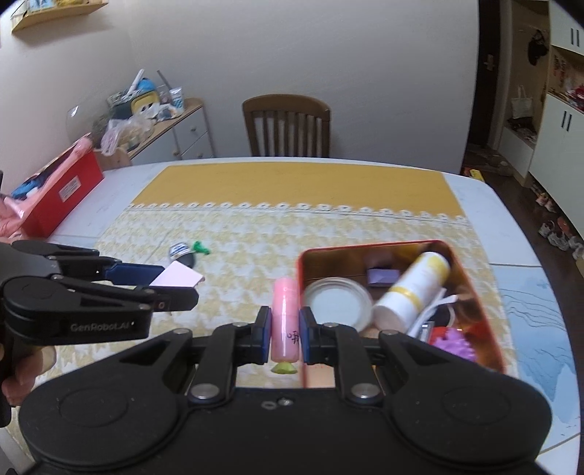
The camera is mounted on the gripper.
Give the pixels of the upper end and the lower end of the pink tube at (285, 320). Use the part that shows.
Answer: (287, 277) and (283, 362)
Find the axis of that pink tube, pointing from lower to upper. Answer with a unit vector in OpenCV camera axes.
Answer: (0.01, -0.60, 0.80)
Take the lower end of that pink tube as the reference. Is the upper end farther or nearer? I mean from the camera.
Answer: Farther.
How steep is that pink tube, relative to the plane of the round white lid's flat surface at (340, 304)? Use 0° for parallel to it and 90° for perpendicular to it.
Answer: 6°.
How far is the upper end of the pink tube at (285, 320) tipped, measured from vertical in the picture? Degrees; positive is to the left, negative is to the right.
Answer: -2
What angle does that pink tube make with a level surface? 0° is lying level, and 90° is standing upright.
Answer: 5°.
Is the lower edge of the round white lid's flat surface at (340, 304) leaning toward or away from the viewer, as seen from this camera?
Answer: Toward the viewer.
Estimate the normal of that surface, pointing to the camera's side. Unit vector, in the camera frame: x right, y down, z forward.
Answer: (-0.05, -0.74, -0.67)
